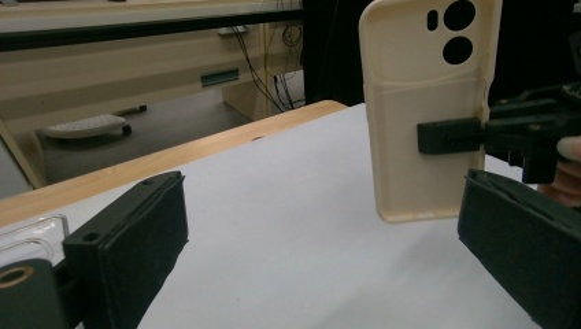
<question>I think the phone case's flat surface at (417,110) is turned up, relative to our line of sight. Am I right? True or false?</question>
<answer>False.</answer>
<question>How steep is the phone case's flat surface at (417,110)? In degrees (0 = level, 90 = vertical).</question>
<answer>83°.</answer>
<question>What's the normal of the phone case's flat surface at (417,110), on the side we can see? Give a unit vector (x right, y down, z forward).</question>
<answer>x=-0.13, y=0.44, z=-0.89</answer>
